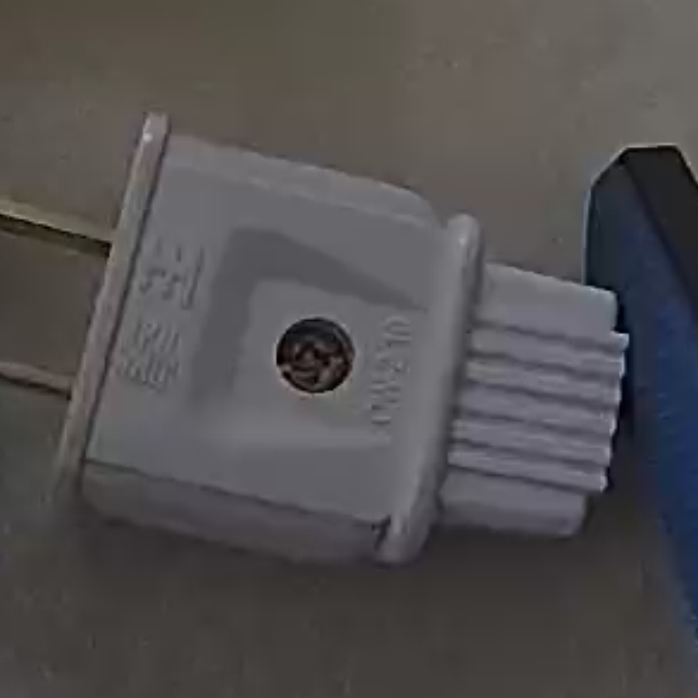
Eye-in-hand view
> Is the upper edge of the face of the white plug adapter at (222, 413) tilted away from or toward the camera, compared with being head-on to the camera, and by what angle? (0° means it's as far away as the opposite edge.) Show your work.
Normal (right, down, forward): (0.14, -0.11, -0.98)
Result: 4 degrees away
